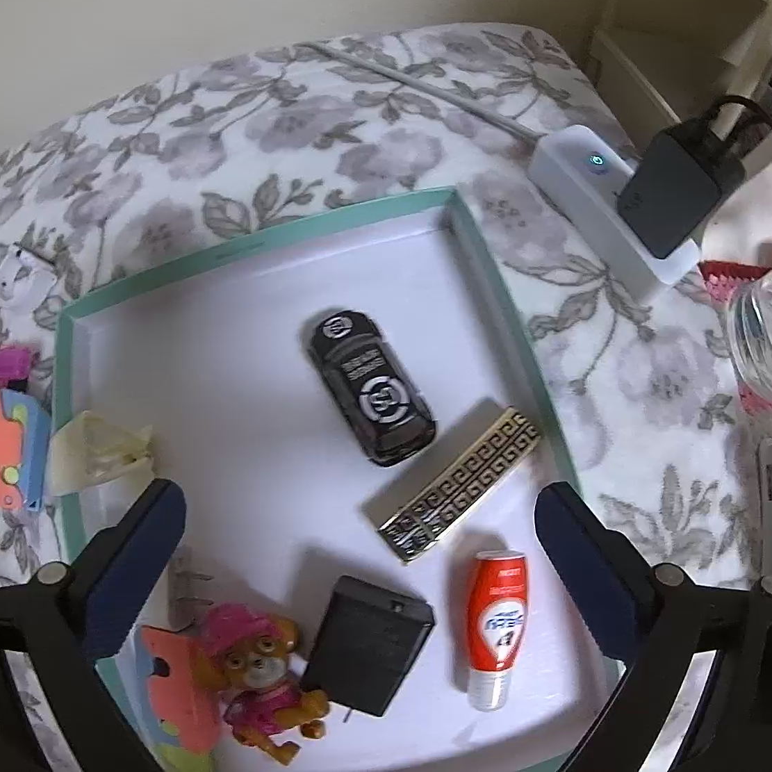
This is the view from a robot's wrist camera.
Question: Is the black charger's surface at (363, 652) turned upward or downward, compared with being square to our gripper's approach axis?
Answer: up

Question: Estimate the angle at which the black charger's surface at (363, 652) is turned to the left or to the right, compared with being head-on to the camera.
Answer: 7 deg left

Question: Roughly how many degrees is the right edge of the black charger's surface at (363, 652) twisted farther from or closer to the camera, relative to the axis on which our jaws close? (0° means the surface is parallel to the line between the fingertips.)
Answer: 7 deg closer

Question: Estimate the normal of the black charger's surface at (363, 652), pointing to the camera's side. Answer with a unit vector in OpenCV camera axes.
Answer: (-0.05, -0.18, -0.98)

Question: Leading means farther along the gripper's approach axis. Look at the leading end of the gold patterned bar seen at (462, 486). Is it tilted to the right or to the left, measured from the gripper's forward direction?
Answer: right

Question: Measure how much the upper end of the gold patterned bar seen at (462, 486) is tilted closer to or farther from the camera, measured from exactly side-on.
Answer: 10 deg farther

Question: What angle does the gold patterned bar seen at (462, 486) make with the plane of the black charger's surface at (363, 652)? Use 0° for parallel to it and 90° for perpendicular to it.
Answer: 7 deg

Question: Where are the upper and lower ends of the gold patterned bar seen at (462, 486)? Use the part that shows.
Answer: (526, 417) and (394, 552)

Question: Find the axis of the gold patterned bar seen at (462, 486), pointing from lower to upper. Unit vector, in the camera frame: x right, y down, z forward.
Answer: (0.72, -0.66, 0.20)

